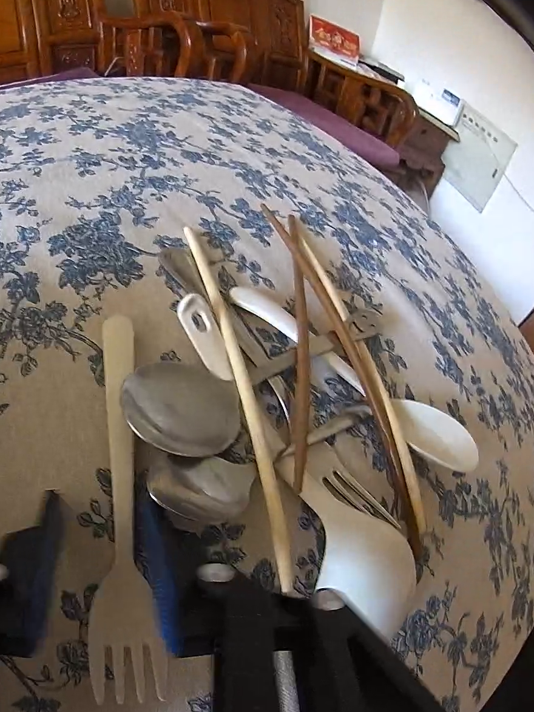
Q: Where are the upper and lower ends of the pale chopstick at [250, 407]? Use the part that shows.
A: [187, 226] and [288, 593]
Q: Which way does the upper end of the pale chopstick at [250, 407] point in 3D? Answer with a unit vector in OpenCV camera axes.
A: x=-0.30, y=-0.83, z=0.48
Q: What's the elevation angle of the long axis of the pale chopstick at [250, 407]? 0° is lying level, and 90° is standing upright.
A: 1 degree
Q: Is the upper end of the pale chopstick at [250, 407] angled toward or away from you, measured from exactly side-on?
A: away
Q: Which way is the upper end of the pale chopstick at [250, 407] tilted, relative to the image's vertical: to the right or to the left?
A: left
